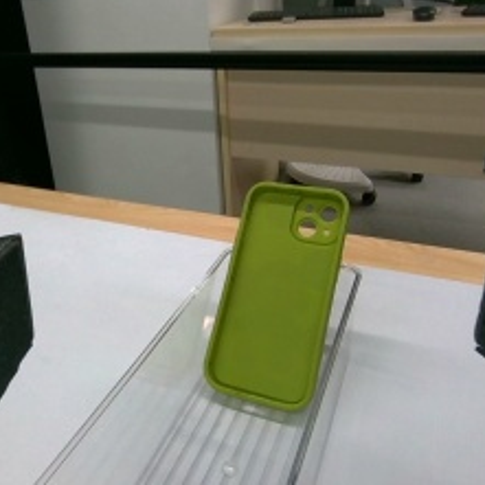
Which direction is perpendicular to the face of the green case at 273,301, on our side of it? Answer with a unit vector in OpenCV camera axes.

x=-0.26, y=-0.31, z=-0.92

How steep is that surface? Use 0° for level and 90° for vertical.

44°

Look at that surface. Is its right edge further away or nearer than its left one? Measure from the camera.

nearer

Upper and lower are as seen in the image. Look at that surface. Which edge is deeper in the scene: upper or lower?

the upper edge

